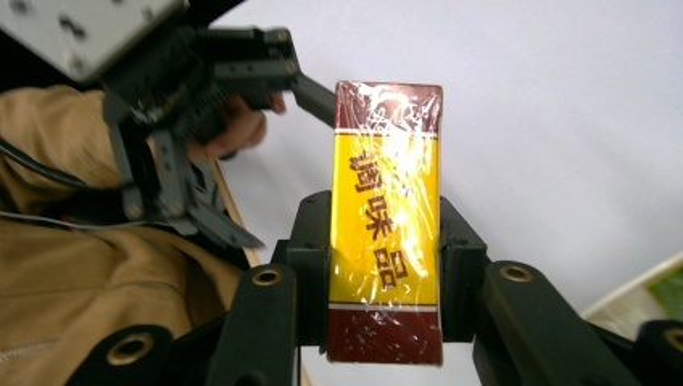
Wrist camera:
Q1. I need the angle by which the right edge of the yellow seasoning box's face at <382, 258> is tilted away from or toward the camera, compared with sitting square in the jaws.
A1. Toward by 3°

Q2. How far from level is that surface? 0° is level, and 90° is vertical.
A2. 21°

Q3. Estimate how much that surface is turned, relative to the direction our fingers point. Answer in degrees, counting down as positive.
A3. -27

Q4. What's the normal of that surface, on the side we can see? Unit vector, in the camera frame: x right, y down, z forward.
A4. [-0.05, -0.16, -0.99]

